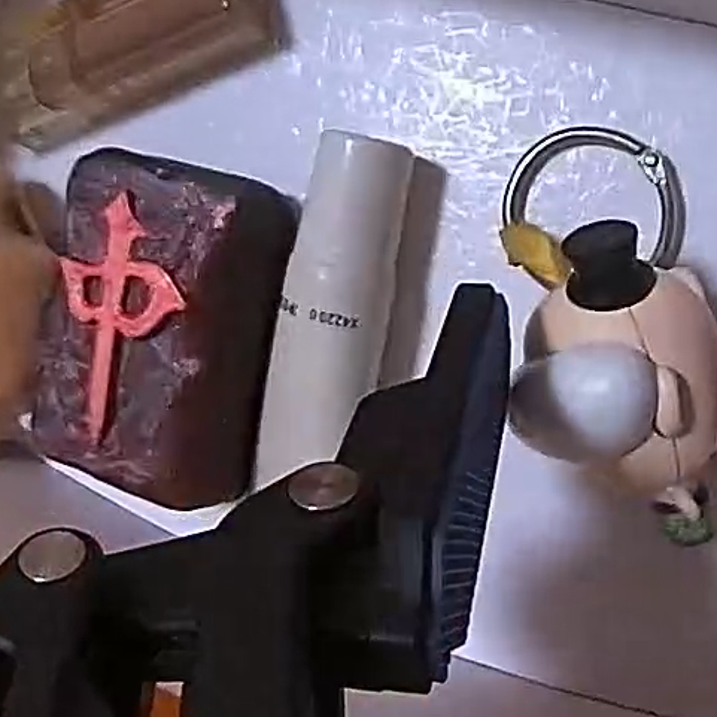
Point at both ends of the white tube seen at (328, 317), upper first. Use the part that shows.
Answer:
(377, 139) and (284, 496)
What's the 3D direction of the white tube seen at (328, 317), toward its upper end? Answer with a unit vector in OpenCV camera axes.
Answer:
[0.26, -0.95, -0.15]
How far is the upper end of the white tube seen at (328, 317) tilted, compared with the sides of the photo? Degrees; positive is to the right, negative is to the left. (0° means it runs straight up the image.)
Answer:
15
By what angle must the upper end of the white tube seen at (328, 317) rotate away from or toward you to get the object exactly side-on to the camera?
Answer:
turn it away from me by 7°
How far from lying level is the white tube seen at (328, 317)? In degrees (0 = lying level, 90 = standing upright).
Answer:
4°
